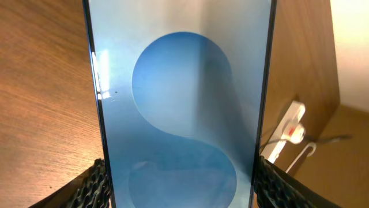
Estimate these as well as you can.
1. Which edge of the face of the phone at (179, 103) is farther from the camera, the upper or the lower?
Lower
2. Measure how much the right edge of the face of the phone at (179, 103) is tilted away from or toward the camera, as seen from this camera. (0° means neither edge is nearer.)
4 degrees away
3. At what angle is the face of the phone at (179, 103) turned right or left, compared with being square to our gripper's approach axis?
6 degrees right
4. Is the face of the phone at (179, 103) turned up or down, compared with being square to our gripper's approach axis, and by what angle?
10 degrees up
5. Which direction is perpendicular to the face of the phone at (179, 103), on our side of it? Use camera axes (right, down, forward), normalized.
x=0.10, y=0.28, z=-0.96
